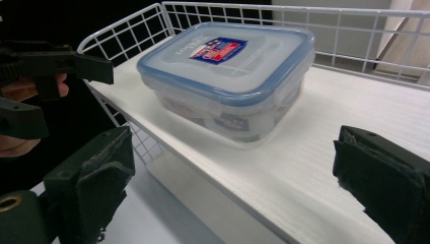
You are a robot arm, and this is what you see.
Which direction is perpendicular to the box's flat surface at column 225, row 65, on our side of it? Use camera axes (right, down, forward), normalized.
[-0.19, -0.71, -0.68]
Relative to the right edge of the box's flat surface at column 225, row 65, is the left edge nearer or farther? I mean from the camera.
Farther
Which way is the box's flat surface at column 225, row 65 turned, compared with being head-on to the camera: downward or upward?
Up
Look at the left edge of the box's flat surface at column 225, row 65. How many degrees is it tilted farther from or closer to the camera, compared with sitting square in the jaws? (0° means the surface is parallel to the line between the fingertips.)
Farther by 11°
